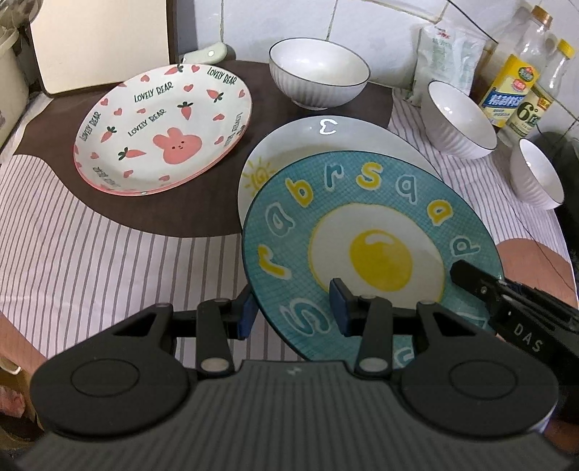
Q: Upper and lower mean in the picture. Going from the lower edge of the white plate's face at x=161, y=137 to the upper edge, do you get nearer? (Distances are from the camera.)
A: No
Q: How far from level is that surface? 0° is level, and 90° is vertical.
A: 1°
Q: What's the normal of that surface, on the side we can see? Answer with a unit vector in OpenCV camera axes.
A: (0.11, -0.42, -0.90)
